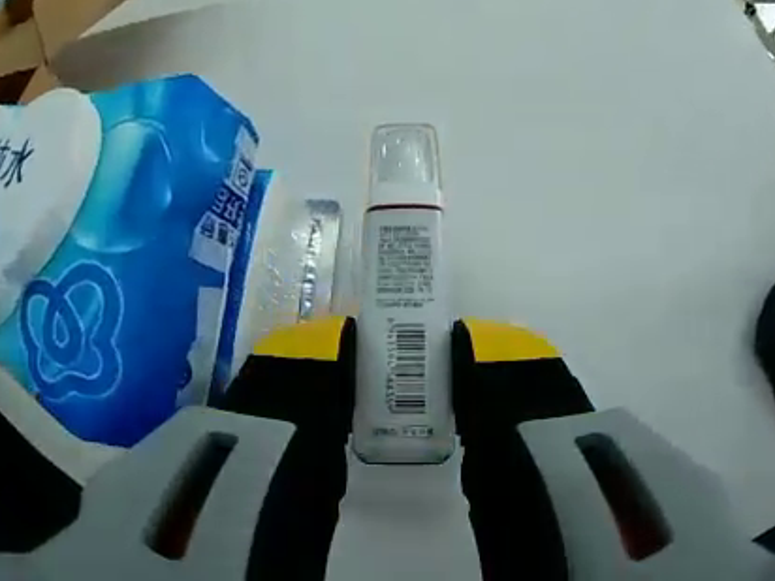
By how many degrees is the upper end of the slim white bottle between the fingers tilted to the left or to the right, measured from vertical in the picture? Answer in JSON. {"direction": "right", "degrees": 1}
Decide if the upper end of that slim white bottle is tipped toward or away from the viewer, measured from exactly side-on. Away.
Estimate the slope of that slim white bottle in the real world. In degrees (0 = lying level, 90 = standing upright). 2 degrees.
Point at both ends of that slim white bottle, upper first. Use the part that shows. (406, 125) and (398, 465)
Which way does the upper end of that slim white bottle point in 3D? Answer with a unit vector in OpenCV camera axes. [0.04, -0.97, 0.22]
